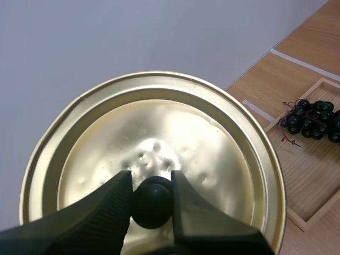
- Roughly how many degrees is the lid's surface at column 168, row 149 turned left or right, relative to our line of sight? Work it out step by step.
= Normal (right, down, forward): [-0.06, -0.13, -0.99]
Result: 4° left
